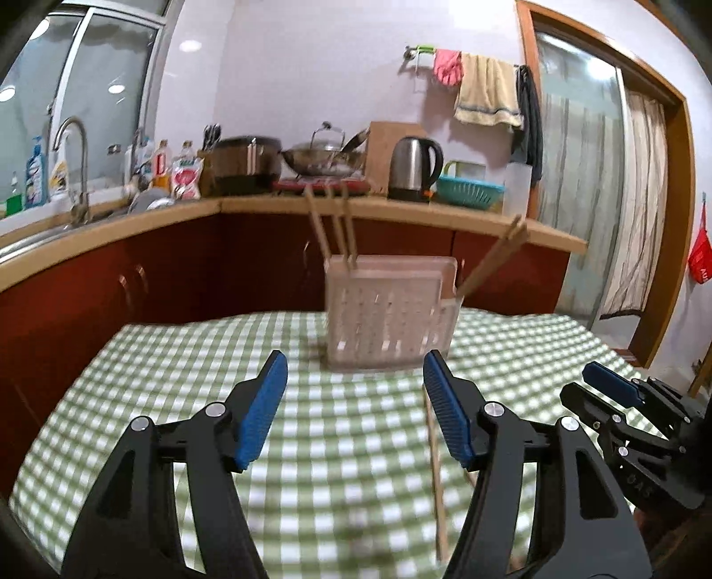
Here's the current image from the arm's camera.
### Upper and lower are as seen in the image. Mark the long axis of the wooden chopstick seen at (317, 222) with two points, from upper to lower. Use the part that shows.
(306, 185) and (328, 260)

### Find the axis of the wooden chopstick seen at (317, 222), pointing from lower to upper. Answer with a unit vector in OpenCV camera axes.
[-0.29, -0.94, -0.18]

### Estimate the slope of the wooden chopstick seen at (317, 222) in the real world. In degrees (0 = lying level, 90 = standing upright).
67 deg

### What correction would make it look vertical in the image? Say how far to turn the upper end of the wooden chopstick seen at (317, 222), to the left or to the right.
turn it right by 17 deg

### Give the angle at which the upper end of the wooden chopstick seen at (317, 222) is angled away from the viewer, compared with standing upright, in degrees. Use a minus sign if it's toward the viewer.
14

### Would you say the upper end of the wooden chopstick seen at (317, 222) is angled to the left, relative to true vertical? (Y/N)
Y

